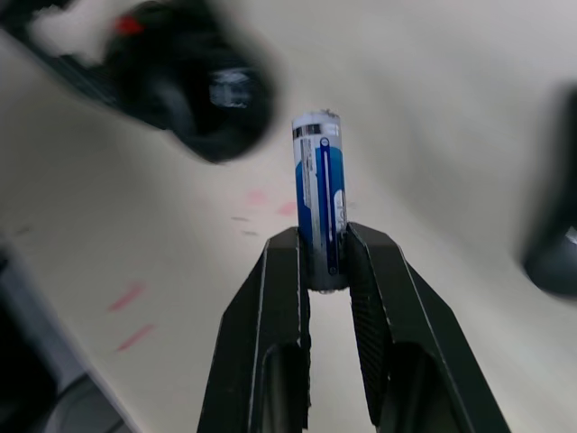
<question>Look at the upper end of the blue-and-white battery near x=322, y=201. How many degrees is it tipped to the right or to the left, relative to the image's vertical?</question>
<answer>left by 3 degrees</answer>
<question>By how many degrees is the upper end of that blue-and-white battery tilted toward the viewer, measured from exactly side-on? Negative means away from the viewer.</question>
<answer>-4</answer>
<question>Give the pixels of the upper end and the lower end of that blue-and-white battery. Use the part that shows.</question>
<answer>x=317, y=111 and x=326, y=291</answer>
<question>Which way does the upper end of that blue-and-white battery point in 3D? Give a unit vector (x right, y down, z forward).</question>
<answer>(-0.05, -1.00, 0.03)</answer>
